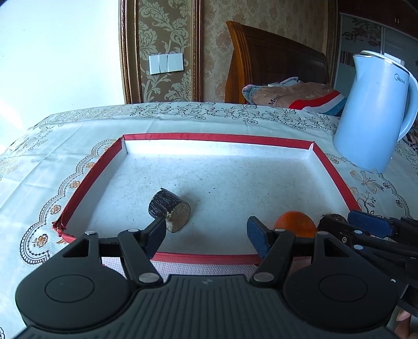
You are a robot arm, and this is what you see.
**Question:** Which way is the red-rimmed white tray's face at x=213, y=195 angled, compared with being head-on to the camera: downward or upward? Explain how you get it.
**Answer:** Normal (right, down, forward): [0.02, -0.79, -0.61]
Result: up

